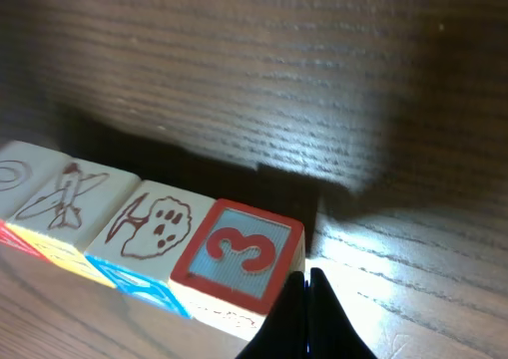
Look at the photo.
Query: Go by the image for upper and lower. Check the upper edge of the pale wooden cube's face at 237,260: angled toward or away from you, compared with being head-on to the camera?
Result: Away.
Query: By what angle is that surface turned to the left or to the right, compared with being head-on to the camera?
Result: 12° left.
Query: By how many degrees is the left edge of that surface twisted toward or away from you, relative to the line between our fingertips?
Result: 2° away.
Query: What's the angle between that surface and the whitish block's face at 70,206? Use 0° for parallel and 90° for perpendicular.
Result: 4°.
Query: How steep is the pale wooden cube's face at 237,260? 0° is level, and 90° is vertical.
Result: 60°.
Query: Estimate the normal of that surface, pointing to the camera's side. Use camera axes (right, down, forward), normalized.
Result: (-0.14, -0.63, -0.77)
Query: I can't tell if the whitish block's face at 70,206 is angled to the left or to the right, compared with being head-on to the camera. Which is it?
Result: Left.
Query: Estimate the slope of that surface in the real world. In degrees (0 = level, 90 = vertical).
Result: 56°.
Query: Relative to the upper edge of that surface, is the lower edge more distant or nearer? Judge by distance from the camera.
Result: Nearer.
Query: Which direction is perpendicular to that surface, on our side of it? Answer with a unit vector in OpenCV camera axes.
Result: (-0.18, -0.58, -0.79)
